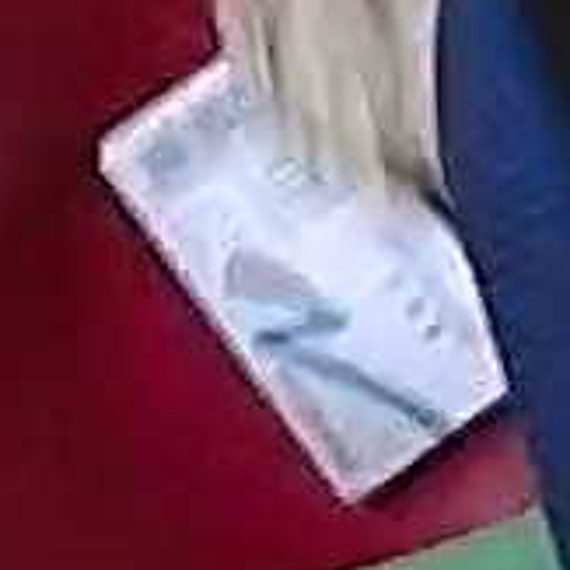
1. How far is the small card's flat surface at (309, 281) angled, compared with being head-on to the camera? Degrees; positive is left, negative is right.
8
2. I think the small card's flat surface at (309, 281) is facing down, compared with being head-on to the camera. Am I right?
No.
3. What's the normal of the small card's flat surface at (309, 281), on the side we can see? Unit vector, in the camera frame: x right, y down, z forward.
x=-0.14, y=-0.30, z=-0.94
